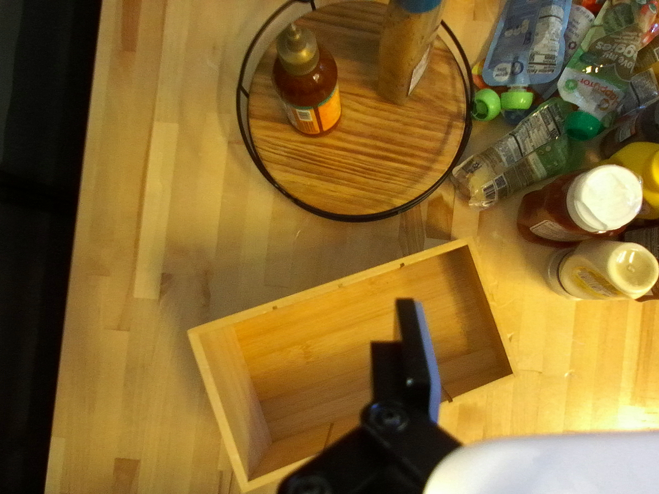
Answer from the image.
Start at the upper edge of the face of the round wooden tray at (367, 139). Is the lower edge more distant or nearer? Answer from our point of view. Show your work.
Normal (right, down, forward): (-0.08, -0.07, -0.99)
Result: Nearer.
